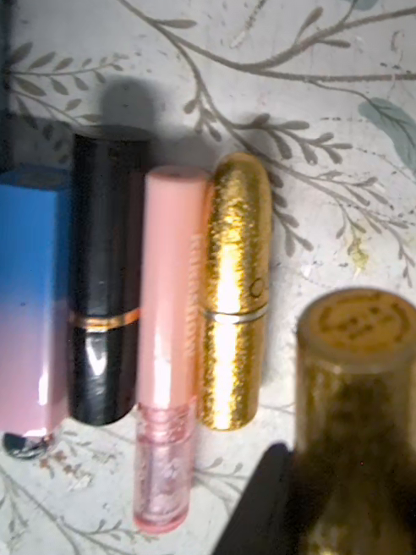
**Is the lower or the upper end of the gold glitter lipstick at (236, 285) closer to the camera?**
Upper.

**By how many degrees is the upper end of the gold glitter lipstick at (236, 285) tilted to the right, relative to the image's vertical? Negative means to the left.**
3

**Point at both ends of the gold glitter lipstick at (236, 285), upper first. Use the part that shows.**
(243, 152) and (228, 430)

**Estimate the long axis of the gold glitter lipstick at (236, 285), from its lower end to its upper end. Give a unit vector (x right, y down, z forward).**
x=0.02, y=-0.92, z=-0.38

